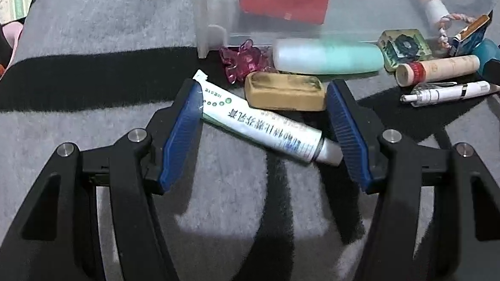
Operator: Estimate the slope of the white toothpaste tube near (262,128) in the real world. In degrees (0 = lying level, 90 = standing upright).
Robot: 0 degrees
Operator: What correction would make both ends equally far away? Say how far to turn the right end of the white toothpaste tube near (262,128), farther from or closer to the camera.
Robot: turn it 2 degrees farther from the camera
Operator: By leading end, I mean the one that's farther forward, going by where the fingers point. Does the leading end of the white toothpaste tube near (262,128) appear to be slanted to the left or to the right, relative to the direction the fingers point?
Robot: left
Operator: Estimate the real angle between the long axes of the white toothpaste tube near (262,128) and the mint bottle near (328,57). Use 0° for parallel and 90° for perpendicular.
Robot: 28 degrees
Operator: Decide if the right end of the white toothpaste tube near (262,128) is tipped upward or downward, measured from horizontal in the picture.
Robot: down
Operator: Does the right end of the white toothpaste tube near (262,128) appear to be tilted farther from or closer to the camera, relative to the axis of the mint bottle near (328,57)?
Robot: closer
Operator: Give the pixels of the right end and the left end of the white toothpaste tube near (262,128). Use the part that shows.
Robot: (342,158) and (186,91)
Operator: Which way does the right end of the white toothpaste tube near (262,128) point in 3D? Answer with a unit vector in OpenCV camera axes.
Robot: x=0.91, y=0.42, z=-0.06
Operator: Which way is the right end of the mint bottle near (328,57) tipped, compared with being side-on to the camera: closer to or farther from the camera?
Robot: farther
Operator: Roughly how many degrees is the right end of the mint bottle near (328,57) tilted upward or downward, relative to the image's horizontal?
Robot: 2 degrees down
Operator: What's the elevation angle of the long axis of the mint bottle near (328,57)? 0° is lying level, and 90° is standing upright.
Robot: 4 degrees
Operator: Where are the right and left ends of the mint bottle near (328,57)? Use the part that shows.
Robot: (383,59) and (272,55)
